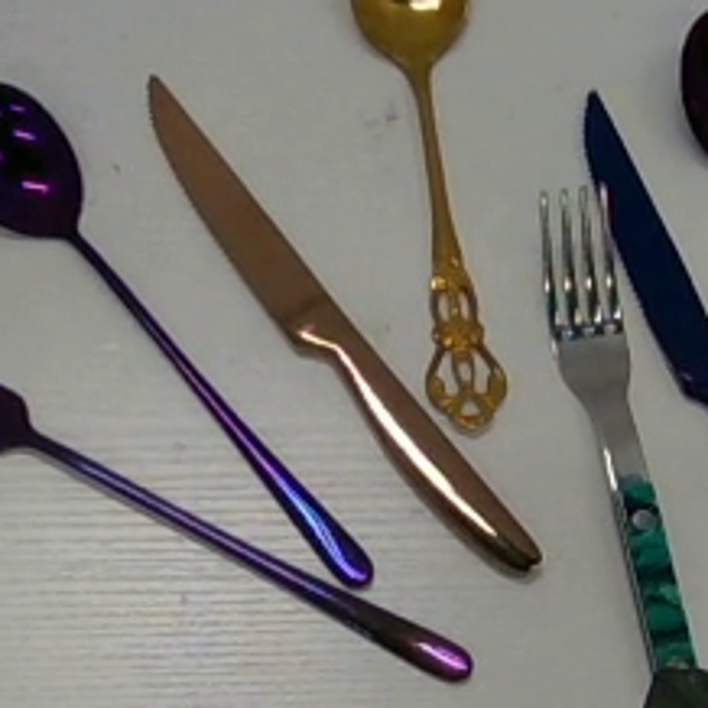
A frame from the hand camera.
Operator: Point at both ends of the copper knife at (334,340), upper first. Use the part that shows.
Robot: (134,94) and (524,575)
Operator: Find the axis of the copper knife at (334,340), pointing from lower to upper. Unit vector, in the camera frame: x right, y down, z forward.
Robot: (-0.59, -0.72, 0.36)
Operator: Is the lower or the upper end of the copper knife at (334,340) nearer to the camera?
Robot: The lower end.
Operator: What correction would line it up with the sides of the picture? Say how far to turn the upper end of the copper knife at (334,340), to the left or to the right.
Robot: Turn it 39° to the right.
